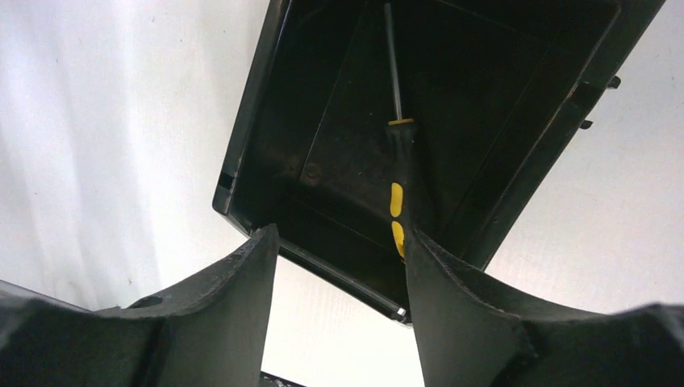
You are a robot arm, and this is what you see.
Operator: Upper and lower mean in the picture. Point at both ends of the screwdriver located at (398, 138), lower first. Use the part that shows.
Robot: (404, 261) and (391, 2)
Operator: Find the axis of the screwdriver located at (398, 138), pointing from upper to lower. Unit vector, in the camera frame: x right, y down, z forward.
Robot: (0.05, 1.00, 0.02)
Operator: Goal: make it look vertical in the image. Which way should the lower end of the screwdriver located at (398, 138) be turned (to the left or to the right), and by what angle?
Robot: turn it 3° to the left
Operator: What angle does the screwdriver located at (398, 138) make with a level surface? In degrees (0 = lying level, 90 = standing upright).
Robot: 14°
